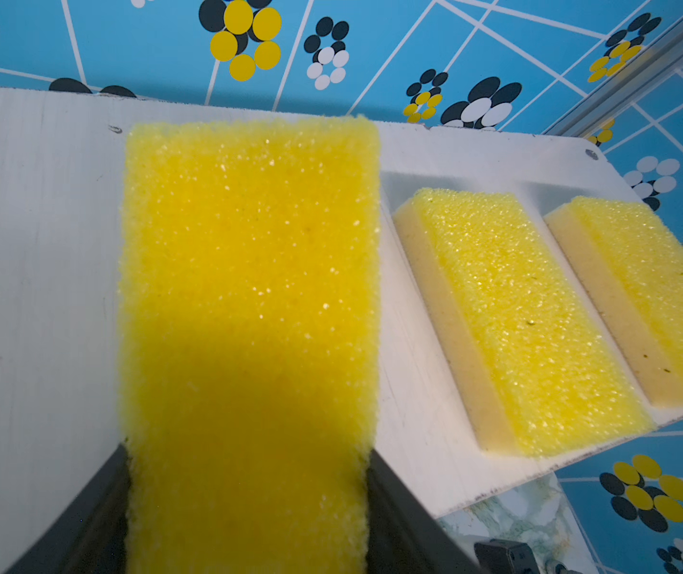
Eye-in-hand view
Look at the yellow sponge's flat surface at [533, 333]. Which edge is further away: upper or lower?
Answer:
The upper edge.
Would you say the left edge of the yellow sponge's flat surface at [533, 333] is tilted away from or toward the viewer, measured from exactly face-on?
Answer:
Toward the viewer.
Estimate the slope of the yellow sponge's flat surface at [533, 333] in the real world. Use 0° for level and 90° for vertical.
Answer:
1°.
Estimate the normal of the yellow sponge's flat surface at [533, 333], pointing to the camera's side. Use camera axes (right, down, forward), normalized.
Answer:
x=0.47, y=-0.41, z=-0.78
